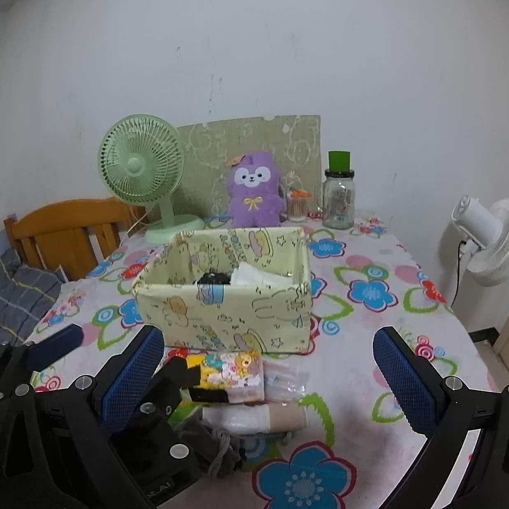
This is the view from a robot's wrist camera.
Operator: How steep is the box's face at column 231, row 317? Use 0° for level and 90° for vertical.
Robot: 89 degrees
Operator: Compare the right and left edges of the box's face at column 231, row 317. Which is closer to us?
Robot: right
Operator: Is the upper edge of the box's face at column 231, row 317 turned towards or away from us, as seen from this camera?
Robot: towards
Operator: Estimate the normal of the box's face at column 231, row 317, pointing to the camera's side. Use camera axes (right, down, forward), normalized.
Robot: x=-0.10, y=0.47, z=-0.88
